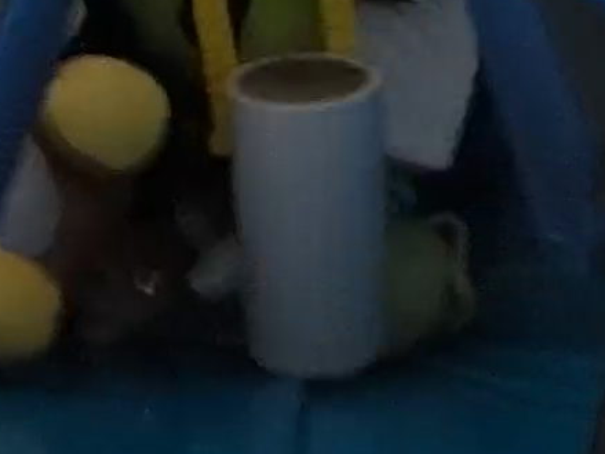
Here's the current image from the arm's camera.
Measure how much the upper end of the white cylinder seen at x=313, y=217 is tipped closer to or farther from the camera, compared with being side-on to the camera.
Closer by 27 degrees.

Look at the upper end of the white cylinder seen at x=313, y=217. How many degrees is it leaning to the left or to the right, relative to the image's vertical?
Left by 3 degrees.

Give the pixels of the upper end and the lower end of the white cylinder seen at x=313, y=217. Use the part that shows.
x=303, y=54 and x=322, y=378

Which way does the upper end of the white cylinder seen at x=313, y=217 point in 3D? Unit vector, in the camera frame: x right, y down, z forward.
[-0.06, -0.90, -0.44]

